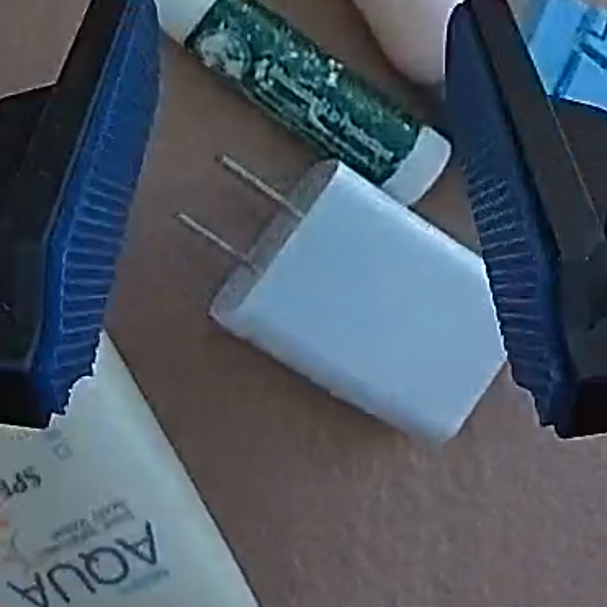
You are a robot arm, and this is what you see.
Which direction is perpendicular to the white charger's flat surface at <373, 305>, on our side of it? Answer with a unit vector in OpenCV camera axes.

[0.21, 0.14, -0.97]

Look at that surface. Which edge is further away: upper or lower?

Lower

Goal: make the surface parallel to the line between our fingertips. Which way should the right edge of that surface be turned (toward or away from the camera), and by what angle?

Turn it toward the camera by 11 degrees

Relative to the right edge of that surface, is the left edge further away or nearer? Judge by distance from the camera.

Nearer

